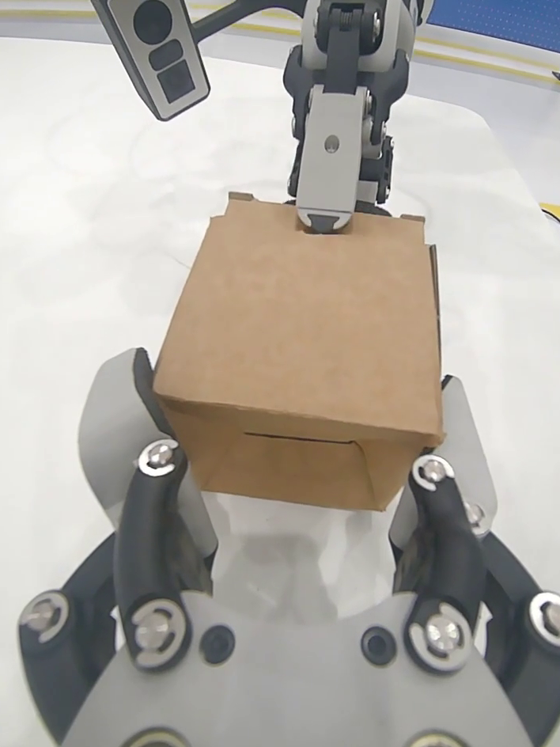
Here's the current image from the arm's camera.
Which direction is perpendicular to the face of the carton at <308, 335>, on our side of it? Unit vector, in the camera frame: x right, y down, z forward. x=-0.01, y=-0.57, z=-0.82
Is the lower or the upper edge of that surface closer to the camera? Lower
